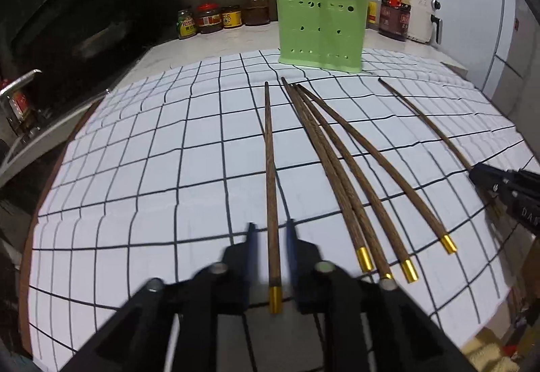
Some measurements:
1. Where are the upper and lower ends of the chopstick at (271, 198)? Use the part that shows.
(266, 81) and (276, 313)
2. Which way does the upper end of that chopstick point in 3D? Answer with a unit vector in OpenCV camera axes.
(-0.03, -0.80, 0.60)
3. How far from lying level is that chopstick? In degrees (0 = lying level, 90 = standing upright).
0°.
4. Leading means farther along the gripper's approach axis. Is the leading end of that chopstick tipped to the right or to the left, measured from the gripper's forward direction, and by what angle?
Left by 2°.
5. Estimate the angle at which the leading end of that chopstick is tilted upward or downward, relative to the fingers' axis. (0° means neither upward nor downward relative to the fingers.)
Up by 36°.
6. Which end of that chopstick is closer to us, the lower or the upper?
Lower.
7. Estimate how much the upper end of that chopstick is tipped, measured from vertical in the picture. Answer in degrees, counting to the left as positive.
3
